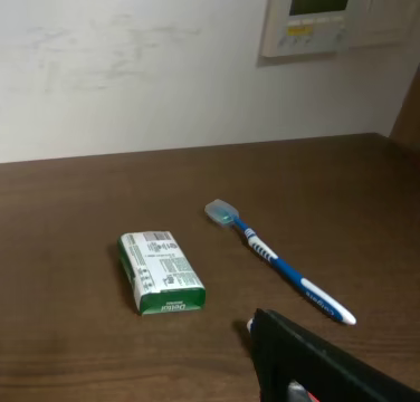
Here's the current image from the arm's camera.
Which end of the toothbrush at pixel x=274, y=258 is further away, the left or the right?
The left end
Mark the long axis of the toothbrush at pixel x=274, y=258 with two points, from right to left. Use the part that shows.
x=351, y=327 and x=211, y=201
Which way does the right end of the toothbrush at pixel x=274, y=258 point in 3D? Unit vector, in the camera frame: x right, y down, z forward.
(0.49, 0.48, -0.73)
